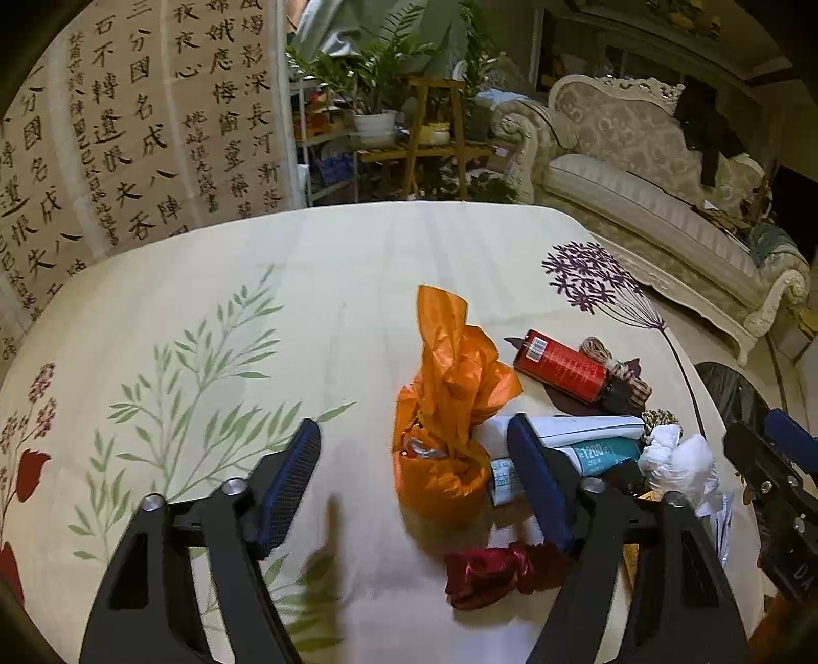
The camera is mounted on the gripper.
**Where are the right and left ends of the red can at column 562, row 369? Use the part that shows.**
column 605, row 389 and column 519, row 349

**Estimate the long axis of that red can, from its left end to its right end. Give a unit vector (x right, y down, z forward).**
(0.85, 0.38, -0.37)

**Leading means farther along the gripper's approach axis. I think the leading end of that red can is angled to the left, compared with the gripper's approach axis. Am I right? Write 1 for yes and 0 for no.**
1

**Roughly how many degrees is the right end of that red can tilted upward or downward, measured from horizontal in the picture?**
25 degrees down

